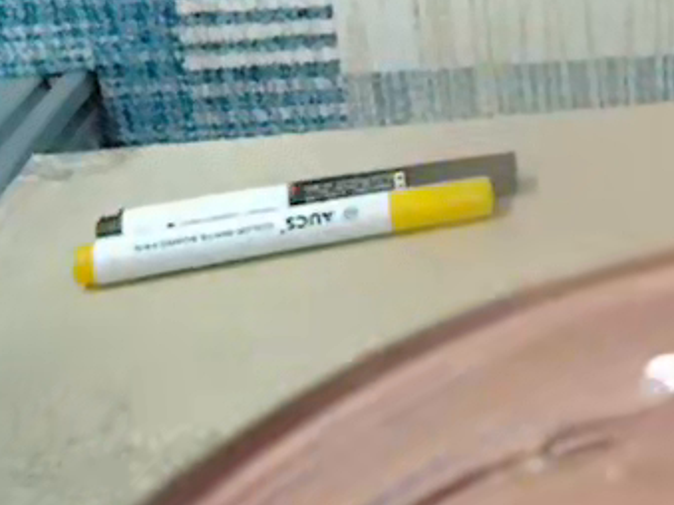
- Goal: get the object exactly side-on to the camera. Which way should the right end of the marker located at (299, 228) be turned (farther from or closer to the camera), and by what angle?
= turn it farther from the camera by 7°
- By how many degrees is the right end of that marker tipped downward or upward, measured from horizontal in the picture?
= upward by 10°
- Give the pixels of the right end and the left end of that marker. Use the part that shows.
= (498, 194) and (73, 266)
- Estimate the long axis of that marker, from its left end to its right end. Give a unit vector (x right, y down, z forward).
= [0.99, -0.13, -0.10]
